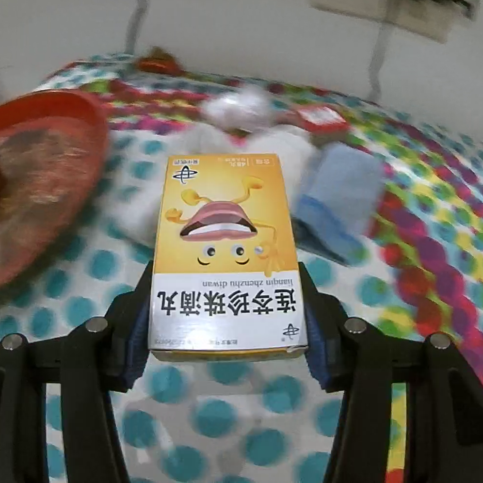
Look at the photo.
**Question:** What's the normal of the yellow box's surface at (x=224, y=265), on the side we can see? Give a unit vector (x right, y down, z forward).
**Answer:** x=0.05, y=-0.48, z=-0.88

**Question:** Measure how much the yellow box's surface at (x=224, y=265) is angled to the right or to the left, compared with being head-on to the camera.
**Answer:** 0°

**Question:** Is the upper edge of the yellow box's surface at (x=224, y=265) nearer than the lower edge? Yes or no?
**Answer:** no

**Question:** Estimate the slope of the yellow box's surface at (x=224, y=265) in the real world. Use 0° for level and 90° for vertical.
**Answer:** 5°

